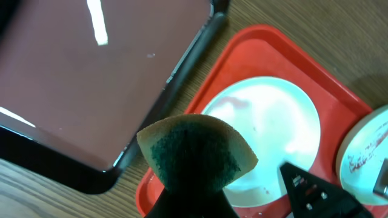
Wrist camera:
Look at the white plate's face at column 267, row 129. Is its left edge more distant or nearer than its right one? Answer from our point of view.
nearer
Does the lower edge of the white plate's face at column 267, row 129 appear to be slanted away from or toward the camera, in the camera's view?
away
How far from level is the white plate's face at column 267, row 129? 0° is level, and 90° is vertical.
3 deg
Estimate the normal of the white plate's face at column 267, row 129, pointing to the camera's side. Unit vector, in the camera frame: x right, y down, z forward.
x=0.13, y=0.25, z=-0.96
